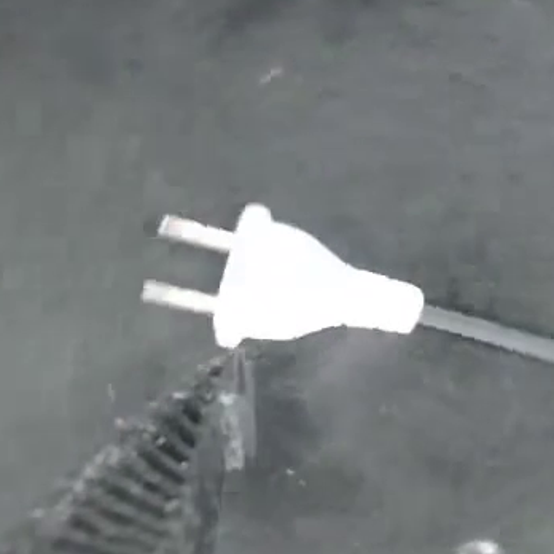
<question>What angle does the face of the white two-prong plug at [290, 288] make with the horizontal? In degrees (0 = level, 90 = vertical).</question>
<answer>4 deg.</answer>
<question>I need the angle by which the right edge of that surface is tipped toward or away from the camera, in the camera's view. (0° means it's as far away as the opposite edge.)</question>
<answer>9 deg away from the camera.</answer>
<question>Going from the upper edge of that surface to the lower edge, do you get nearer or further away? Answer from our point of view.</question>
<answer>Further away.</answer>
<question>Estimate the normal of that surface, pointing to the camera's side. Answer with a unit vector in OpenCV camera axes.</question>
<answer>[0.13, 0.37, -0.92]</answer>
